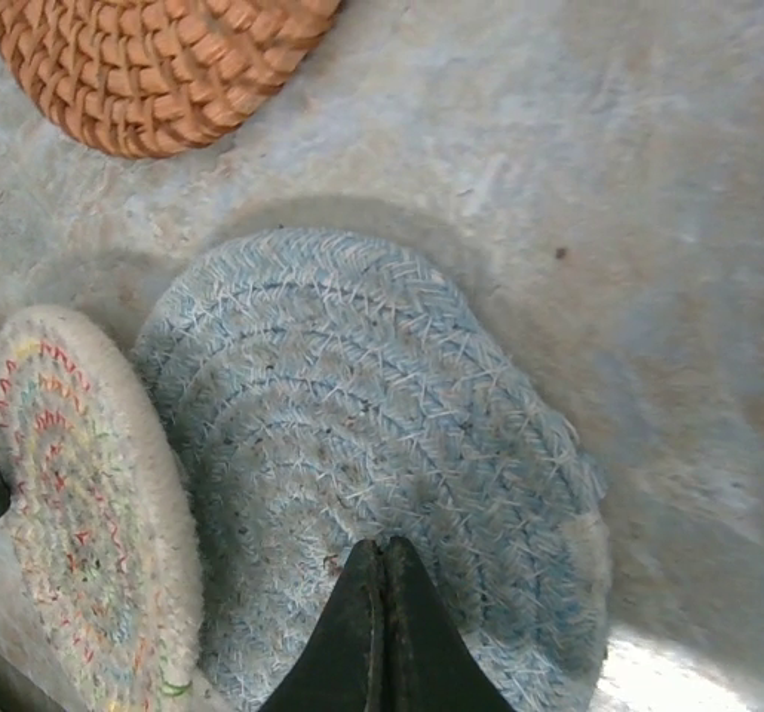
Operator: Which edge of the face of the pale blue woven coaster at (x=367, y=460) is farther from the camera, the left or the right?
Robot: left
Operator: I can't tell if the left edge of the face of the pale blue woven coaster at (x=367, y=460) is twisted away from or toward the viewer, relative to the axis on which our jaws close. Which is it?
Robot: away
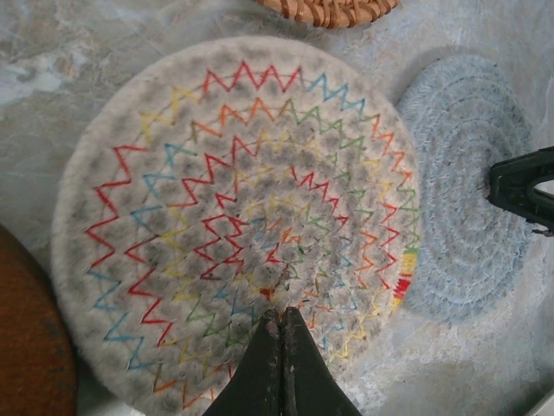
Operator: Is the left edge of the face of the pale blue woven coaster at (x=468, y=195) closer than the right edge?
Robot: yes
